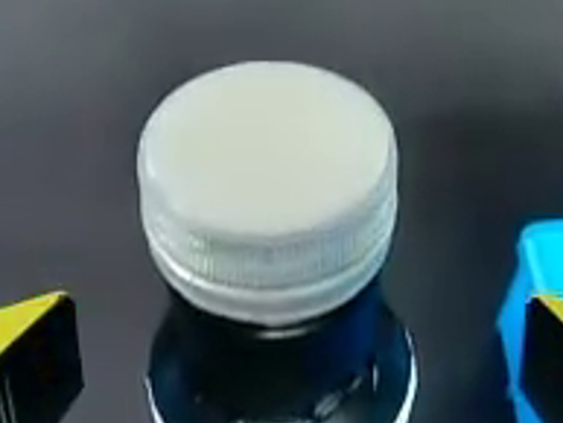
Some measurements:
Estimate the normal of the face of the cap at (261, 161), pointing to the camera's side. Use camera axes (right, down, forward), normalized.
x=-0.07, y=-0.60, z=-0.80
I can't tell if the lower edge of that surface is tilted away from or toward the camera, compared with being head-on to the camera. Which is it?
toward the camera
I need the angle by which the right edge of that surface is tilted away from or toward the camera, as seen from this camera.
toward the camera by 7 deg
